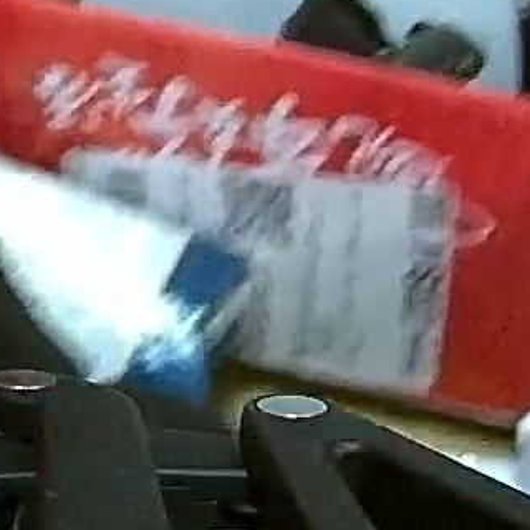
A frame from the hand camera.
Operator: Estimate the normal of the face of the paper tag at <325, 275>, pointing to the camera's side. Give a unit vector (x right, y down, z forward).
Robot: x=-0.21, y=0.51, z=-0.83
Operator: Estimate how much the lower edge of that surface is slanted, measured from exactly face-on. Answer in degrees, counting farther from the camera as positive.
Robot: 32
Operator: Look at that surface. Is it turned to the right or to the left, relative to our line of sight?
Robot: left
